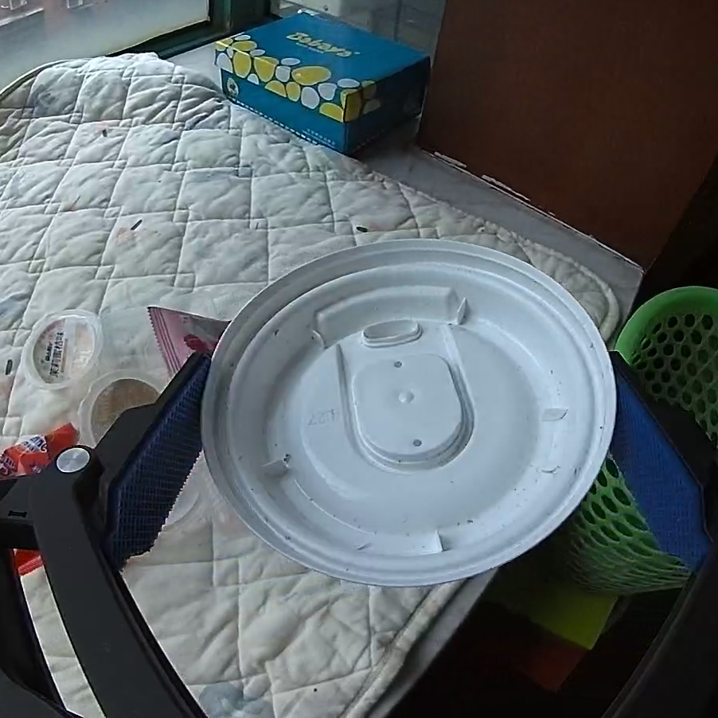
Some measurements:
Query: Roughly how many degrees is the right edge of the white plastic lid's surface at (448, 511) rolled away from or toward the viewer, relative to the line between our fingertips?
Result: toward by 5 degrees
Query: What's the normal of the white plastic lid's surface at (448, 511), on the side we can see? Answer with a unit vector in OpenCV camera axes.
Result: [-0.14, -0.42, -0.90]
